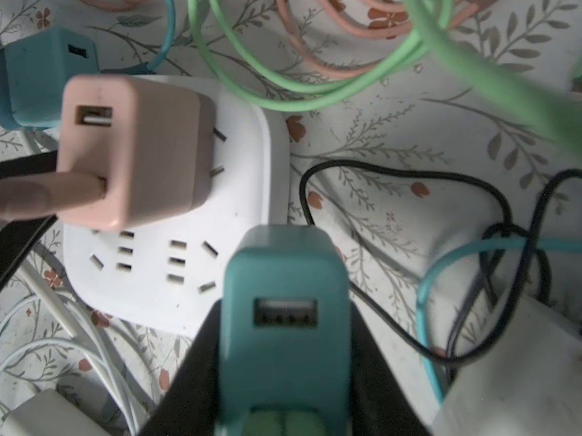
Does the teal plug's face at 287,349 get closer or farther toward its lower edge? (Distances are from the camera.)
Farther.
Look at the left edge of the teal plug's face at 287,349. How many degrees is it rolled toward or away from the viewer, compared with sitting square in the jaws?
2 degrees away from the viewer.
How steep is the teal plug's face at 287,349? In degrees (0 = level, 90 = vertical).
15 degrees.
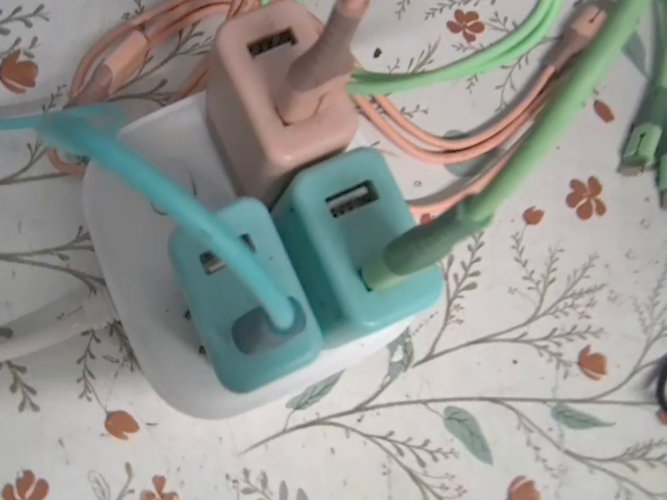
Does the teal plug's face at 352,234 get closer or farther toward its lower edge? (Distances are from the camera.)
Closer.
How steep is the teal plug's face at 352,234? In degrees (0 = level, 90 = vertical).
3 degrees.
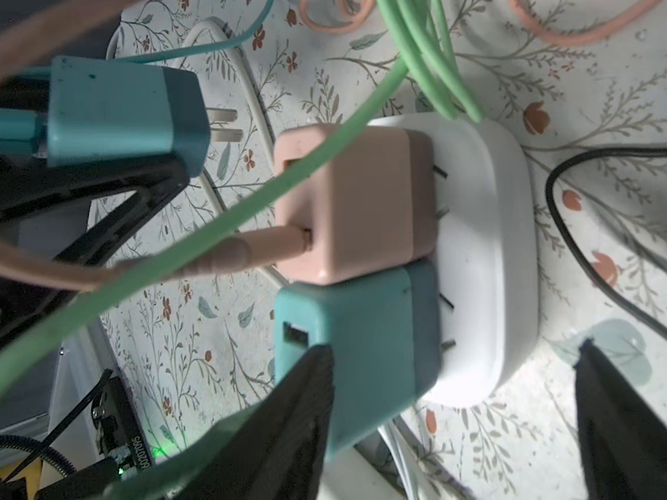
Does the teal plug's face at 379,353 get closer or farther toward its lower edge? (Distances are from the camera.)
Farther.
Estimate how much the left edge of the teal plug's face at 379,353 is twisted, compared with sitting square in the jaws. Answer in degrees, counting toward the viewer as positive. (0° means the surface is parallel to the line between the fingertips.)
54
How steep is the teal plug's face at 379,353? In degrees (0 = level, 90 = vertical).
89 degrees.
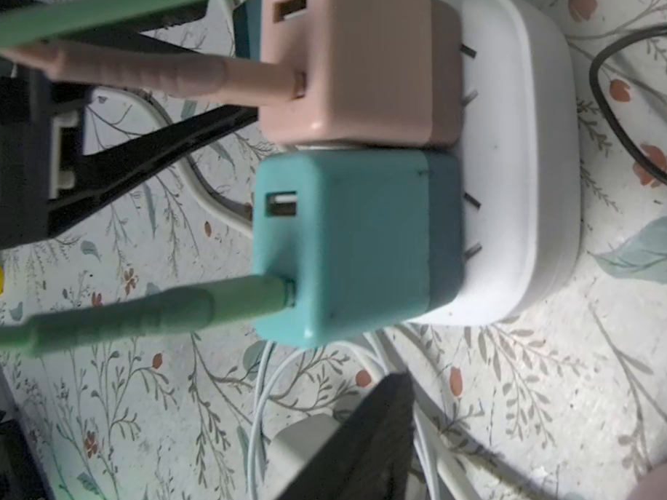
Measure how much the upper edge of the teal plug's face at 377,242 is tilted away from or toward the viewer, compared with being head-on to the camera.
3 degrees toward the viewer.
